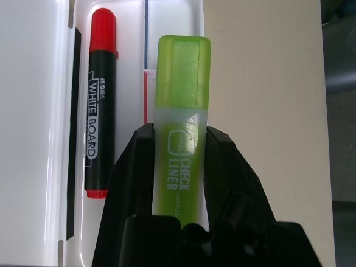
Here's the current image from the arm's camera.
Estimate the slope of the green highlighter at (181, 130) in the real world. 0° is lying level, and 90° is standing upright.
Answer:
8°
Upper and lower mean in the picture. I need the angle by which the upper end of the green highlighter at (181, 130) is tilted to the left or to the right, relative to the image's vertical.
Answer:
right by 3°
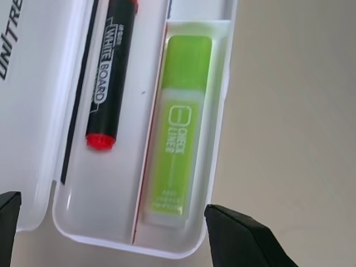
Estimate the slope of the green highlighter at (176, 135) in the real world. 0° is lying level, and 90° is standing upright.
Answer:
1°
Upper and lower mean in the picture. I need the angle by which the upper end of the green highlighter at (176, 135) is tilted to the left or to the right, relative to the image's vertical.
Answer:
right by 6°
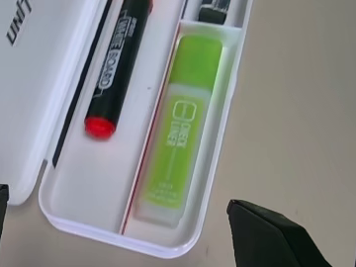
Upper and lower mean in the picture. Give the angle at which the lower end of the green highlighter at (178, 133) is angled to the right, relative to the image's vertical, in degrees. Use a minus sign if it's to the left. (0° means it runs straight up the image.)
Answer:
-15
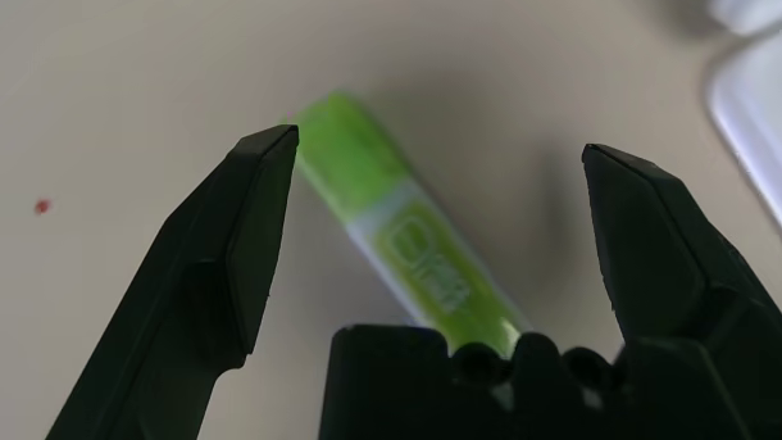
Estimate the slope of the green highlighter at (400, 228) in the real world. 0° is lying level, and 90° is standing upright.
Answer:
2°
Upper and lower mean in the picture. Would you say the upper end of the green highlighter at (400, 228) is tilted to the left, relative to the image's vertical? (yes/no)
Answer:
yes
